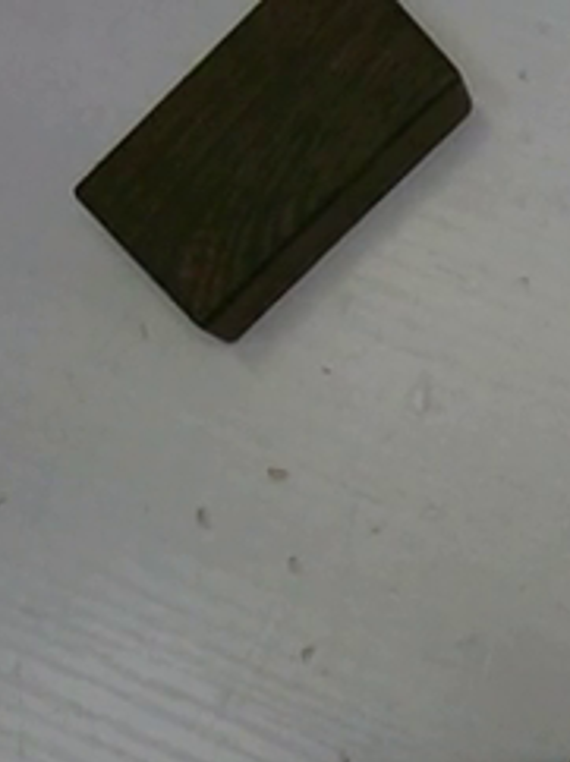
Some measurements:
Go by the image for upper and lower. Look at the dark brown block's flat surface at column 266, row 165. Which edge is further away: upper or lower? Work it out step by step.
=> Normal (right, down, forward): [-0.33, -0.07, -0.94]
Result: The upper edge.
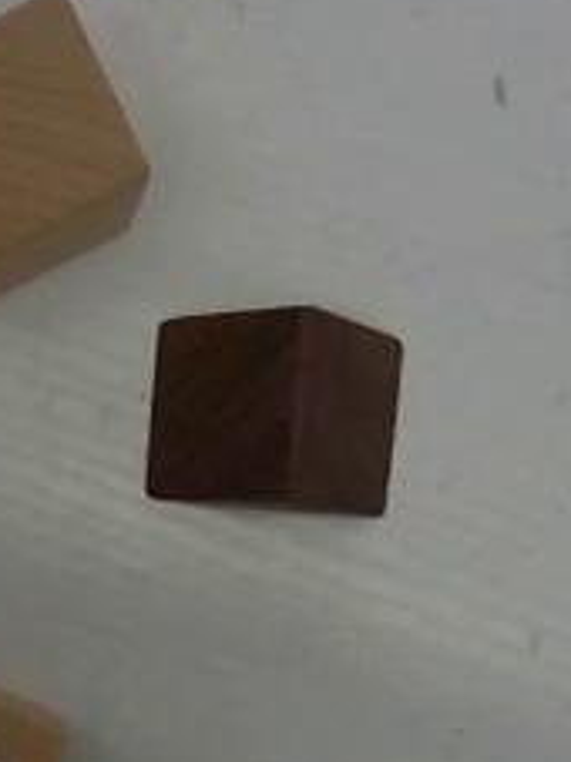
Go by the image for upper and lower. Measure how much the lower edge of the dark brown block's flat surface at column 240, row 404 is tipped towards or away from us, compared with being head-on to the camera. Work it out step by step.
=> Normal (right, down, forward): [-0.11, -0.13, -0.99]
Result: 7° towards us.
